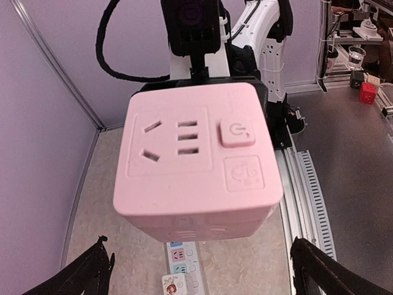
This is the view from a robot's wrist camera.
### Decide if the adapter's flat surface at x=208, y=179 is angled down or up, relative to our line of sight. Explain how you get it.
Normal (right, down, forward): (-0.10, -0.54, -0.83)
Result: up

